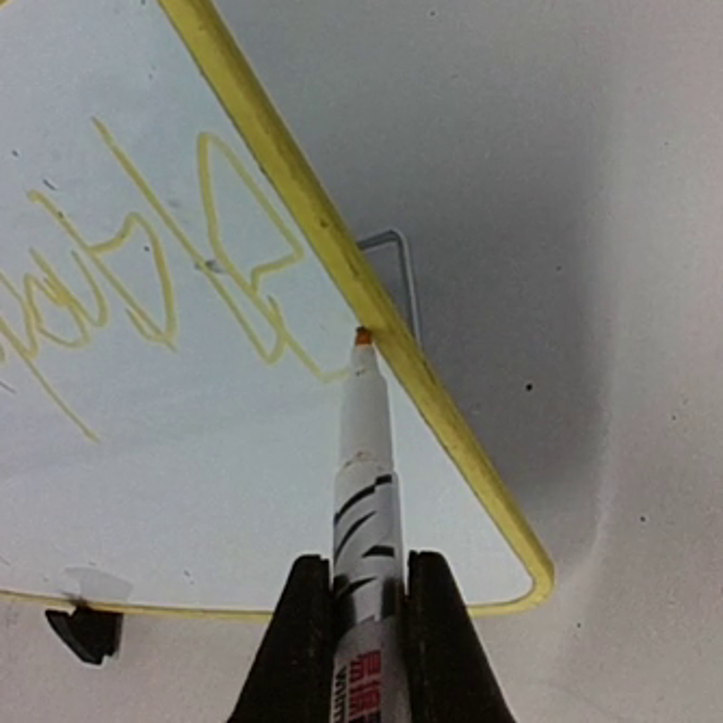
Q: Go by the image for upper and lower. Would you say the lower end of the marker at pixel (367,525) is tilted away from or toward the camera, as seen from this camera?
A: toward
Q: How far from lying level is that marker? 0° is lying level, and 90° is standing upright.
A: 26 degrees
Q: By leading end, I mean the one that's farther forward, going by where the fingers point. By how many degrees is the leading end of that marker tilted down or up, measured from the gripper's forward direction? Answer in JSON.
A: {"direction": "down", "degrees": 3}
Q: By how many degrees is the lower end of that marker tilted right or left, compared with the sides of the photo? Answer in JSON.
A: {"direction": "right", "degrees": 1}
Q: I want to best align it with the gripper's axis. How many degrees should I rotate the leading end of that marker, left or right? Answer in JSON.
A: {"turn": "right", "degrees": 1}
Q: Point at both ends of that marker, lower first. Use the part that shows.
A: (371,722) and (363,327)
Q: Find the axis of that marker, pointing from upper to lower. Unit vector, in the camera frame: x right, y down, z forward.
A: [0.01, 0.57, -0.82]
